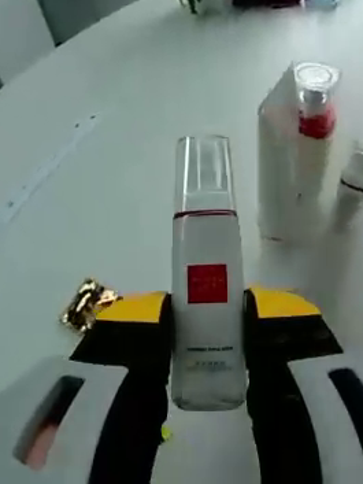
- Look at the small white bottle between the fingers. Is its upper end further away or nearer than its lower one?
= Further away.
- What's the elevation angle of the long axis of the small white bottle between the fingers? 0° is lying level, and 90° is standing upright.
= 13 degrees.
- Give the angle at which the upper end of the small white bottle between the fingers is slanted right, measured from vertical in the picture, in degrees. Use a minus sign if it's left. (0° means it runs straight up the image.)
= 0
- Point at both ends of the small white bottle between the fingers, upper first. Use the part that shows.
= <207, 136> and <205, 410>
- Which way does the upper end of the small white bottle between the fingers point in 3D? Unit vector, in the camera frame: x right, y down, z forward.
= [0.03, -0.96, 0.26]
